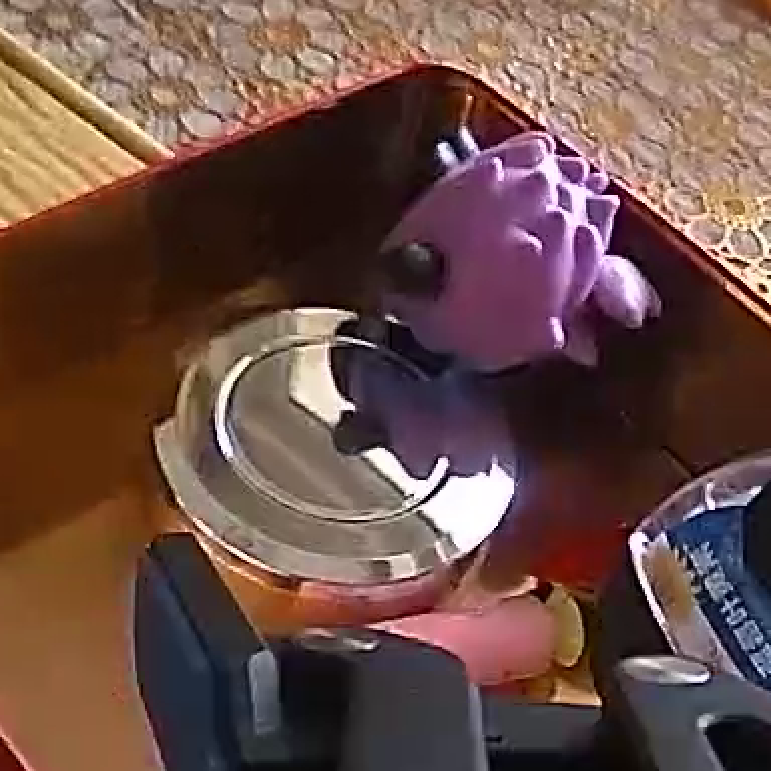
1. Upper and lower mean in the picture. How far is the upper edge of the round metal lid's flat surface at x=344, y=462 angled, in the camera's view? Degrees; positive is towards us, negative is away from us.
-39
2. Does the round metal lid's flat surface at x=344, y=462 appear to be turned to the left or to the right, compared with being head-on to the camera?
to the right
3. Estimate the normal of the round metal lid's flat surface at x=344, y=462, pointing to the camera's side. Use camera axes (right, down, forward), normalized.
x=0.20, y=-0.66, z=-0.73
